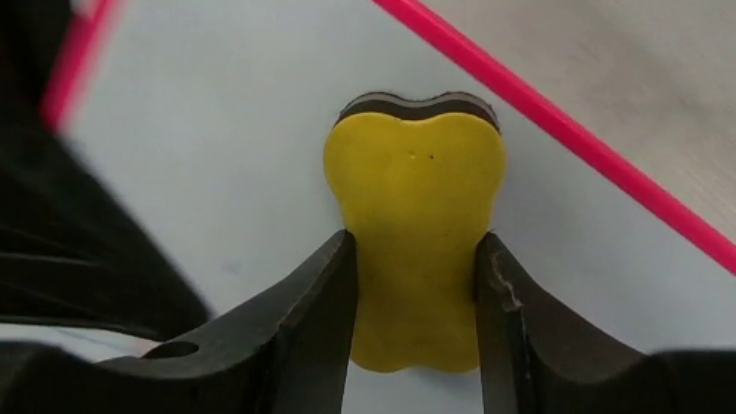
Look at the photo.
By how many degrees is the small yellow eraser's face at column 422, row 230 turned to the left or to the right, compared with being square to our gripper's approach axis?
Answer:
0 degrees
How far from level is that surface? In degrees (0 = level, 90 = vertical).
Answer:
34 degrees
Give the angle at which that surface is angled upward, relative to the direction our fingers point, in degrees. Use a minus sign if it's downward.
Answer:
25
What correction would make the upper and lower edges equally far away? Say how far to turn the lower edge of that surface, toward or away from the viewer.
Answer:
turn it toward the viewer by 30 degrees
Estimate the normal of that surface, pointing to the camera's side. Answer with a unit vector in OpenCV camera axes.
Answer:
[-0.12, 0.47, -0.88]
